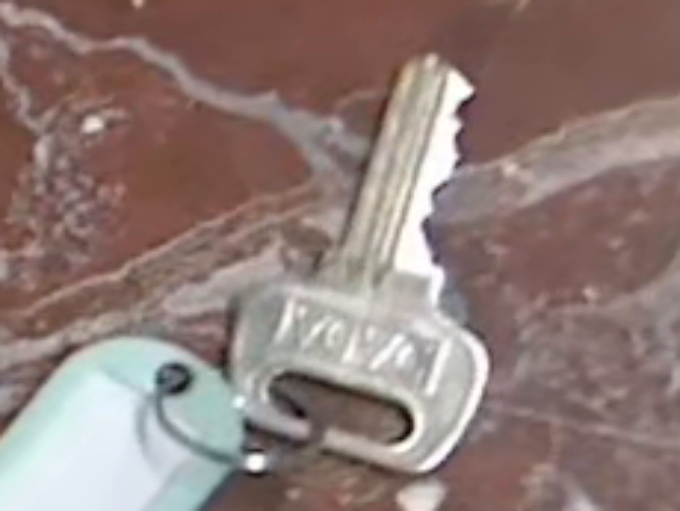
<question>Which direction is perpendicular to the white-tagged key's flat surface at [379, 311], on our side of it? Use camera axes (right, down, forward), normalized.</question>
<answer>(0.12, -0.34, -0.93)</answer>
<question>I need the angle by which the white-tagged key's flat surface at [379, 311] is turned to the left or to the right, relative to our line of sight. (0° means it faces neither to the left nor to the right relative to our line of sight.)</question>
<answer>8° right.</answer>
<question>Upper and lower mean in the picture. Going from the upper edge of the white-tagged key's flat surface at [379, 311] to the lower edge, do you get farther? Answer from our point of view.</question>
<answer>No.</answer>
